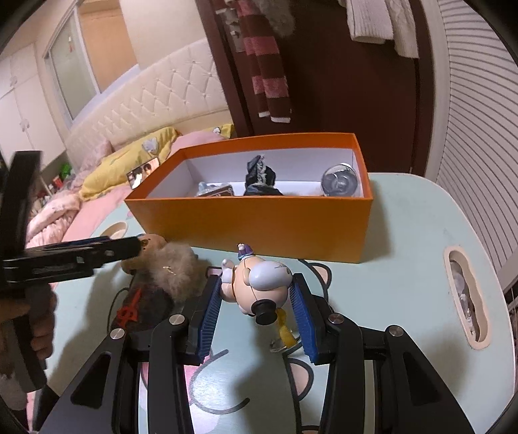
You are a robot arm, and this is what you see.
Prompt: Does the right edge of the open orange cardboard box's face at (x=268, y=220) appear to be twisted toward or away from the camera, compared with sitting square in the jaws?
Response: Toward the camera

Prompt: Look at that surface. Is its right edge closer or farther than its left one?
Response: Closer

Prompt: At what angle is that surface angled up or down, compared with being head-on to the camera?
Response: 46 degrees down

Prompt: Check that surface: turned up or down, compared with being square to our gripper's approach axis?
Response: Down

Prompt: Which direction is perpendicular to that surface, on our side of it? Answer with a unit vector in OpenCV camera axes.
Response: [-0.27, 0.69, -0.67]

